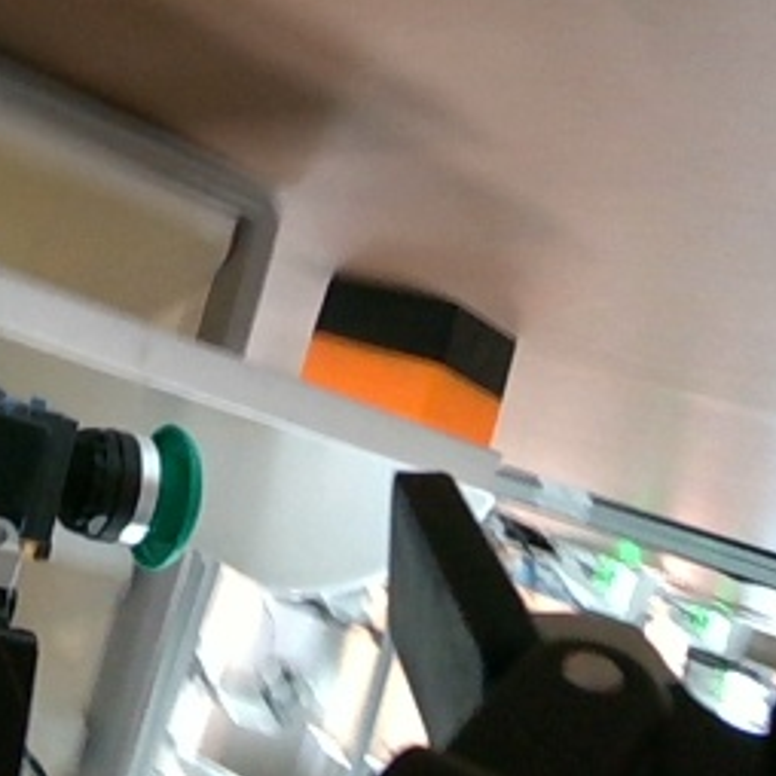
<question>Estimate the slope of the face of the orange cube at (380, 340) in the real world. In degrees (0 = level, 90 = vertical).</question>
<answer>89 degrees</answer>
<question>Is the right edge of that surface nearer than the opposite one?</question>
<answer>yes</answer>
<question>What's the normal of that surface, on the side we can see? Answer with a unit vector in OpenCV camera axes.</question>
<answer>x=-0.63, y=-0.25, z=-0.74</answer>
